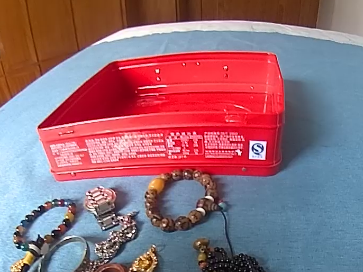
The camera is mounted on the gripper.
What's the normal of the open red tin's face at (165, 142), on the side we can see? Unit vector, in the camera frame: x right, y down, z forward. (-0.18, 0.47, -0.87)
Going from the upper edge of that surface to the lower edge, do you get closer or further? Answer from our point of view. Further
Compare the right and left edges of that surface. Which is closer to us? Right
